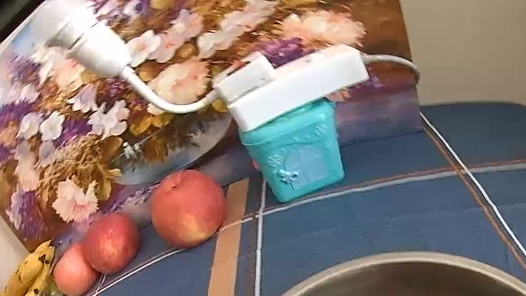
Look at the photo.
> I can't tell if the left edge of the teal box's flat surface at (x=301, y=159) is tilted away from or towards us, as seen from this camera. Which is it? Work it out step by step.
Normal (right, down, forward): (0.17, 0.42, -0.89)
Result: Towards us.
